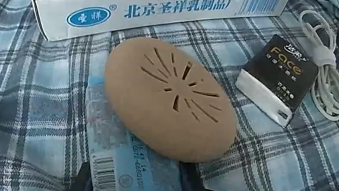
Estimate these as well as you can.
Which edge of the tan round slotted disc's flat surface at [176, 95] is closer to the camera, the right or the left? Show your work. Normal (right, down, forward): x=0.51, y=-0.61, z=-0.60
Result: left
